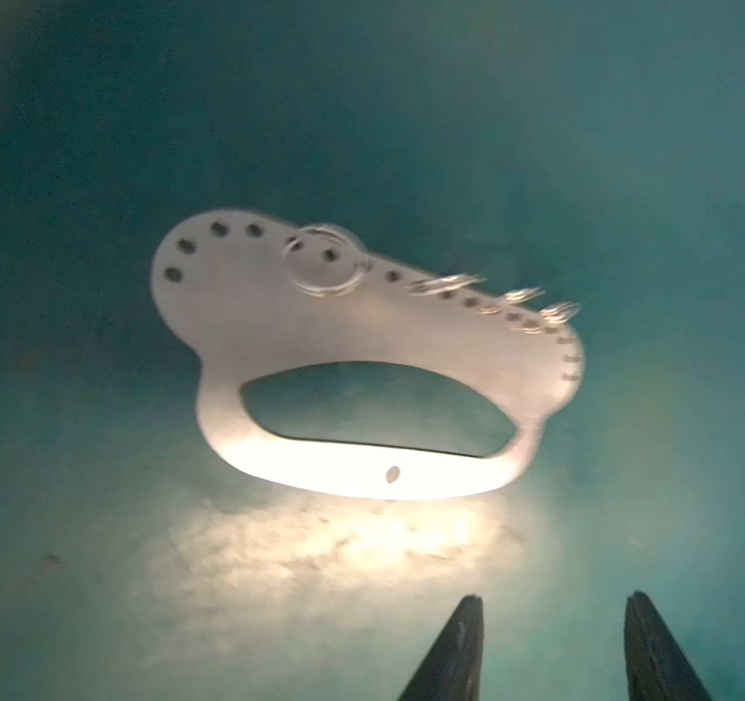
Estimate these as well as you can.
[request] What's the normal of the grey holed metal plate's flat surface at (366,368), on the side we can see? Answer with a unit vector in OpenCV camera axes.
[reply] (0.12, 0.14, -0.98)
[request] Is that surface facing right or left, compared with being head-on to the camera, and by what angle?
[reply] right by 6 degrees
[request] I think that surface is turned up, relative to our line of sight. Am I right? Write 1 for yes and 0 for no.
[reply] 0
